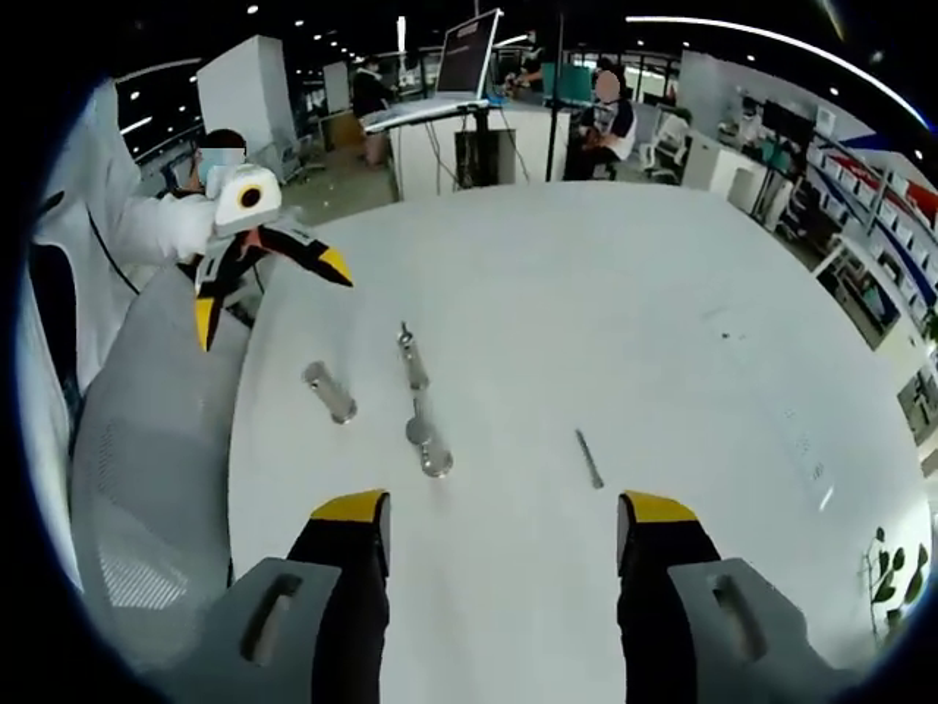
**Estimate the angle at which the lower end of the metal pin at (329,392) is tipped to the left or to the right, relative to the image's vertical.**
38 deg right.

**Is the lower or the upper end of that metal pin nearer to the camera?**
Upper.

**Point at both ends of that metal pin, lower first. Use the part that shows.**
(351,418) and (309,365)

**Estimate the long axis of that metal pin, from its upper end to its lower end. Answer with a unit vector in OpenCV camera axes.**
x=0.09, y=0.63, z=0.77

